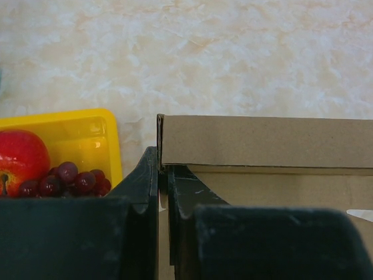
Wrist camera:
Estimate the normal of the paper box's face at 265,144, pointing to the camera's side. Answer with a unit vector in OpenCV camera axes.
[0.06, -0.46, -0.89]

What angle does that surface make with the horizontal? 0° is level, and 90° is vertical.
12 degrees

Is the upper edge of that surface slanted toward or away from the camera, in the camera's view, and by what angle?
away by 28 degrees

